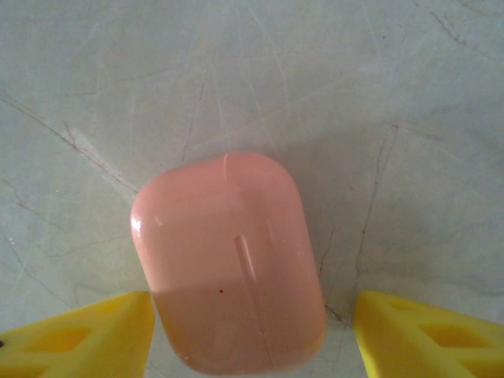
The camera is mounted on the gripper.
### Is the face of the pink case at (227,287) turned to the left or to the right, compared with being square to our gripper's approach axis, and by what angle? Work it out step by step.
Normal (right, down, forward): x=-0.15, y=0.20, z=-0.97
Fingers: x=-0.01, y=-0.44, z=0.90
Result: 9° left

